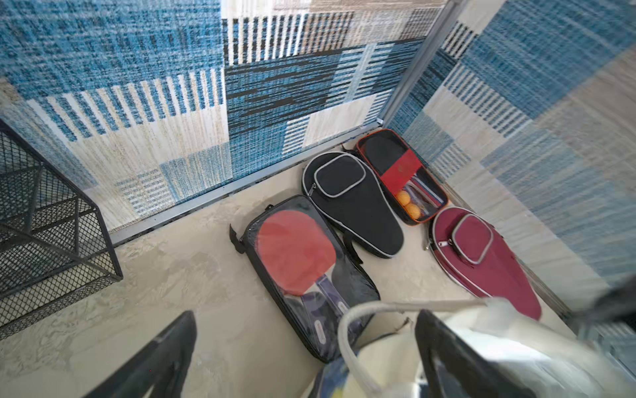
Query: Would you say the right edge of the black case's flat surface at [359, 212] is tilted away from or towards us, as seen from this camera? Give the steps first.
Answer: Normal (right, down, forward): [0.24, -0.46, -0.85]
Result: Away
